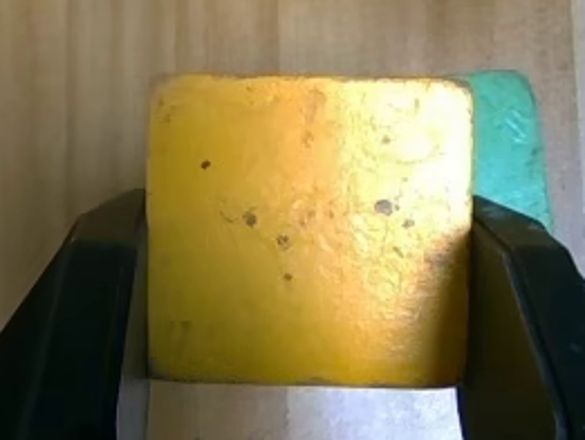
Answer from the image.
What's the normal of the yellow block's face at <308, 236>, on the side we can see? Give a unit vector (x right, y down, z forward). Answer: x=0.02, y=0.06, z=-1.00
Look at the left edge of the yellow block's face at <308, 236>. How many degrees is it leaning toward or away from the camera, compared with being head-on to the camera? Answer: toward the camera by 2 deg
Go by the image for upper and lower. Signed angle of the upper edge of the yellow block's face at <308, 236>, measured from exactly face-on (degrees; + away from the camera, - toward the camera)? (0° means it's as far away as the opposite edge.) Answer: -5
